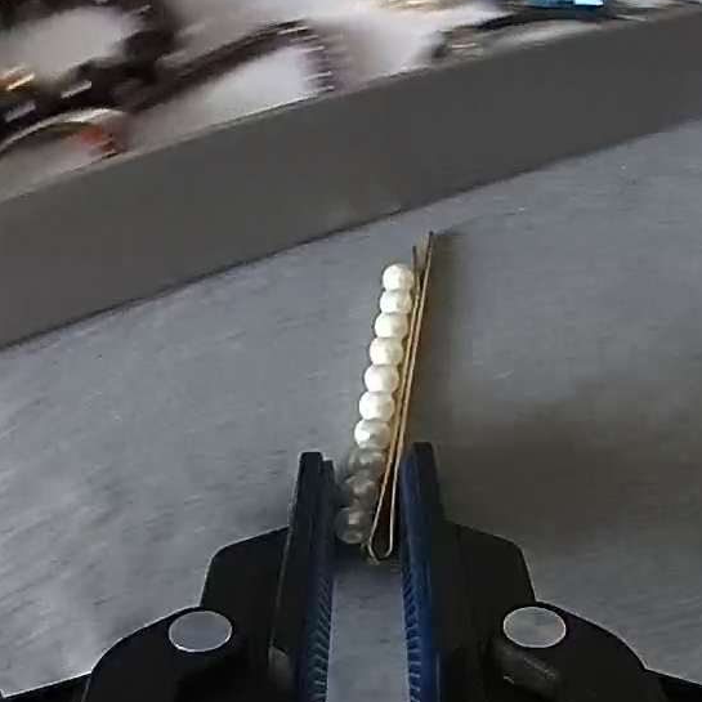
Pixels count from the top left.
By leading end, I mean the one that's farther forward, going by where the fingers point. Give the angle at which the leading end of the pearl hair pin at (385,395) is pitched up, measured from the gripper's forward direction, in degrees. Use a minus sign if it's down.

35

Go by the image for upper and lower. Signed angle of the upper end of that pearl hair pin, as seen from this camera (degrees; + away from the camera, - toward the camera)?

34

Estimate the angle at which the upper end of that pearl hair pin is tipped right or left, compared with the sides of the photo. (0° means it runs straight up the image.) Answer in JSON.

{"direction": "right", "degrees": 10}

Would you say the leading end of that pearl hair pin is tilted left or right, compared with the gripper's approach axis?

Right

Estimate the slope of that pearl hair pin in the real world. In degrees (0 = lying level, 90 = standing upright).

0 degrees

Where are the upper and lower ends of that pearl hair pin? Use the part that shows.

(413,232) and (357,557)

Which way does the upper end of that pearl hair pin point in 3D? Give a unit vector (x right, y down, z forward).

(0.17, -0.81, 0.57)

